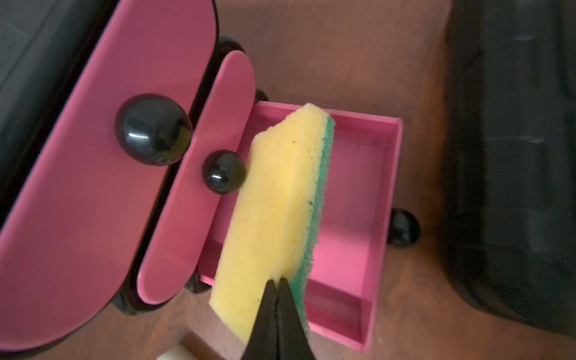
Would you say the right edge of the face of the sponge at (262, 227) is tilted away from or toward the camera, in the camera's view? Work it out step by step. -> Normal (right, down, forward): [-0.74, -0.30, -0.60]
Result: Toward the camera.
